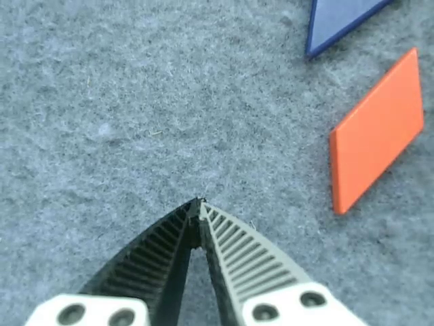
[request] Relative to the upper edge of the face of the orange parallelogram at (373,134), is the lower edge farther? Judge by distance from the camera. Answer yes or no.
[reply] no
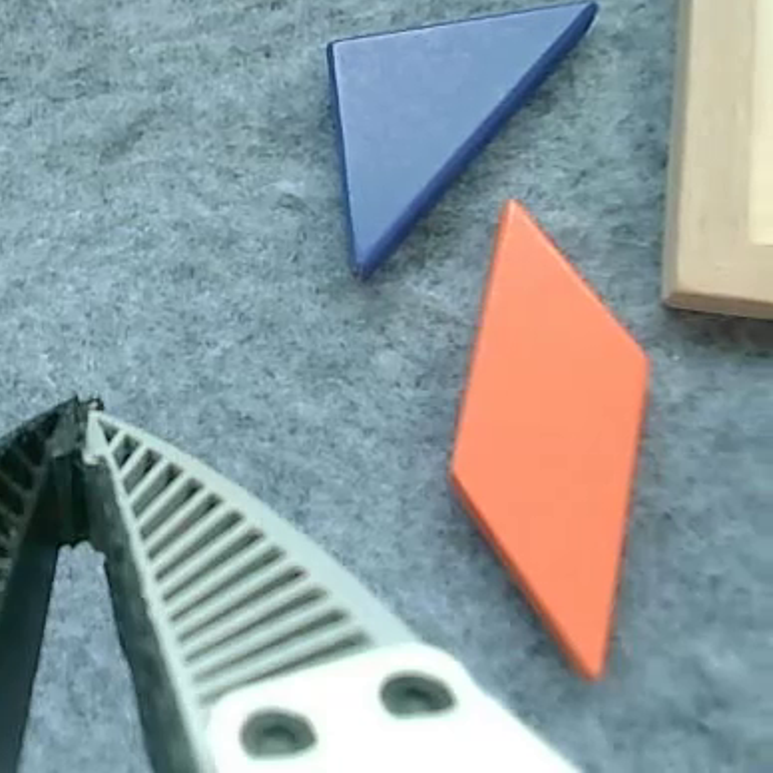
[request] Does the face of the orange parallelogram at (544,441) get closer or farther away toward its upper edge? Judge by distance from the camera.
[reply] farther away
